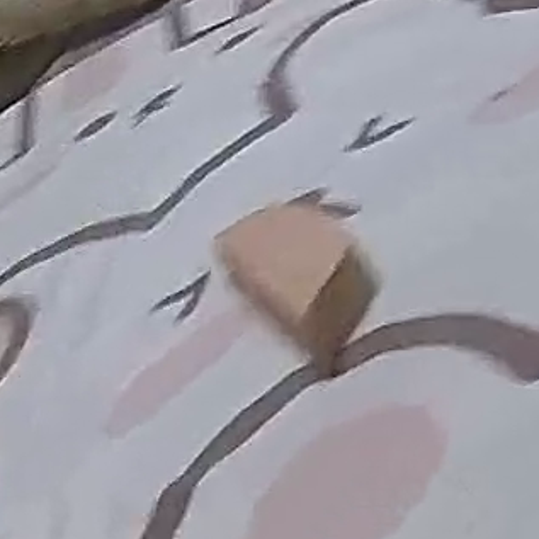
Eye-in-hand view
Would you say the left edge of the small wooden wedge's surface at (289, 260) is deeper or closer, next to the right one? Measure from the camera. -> deeper
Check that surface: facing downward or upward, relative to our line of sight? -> up
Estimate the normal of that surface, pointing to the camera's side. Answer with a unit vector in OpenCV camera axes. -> [-0.49, -0.78, -0.39]
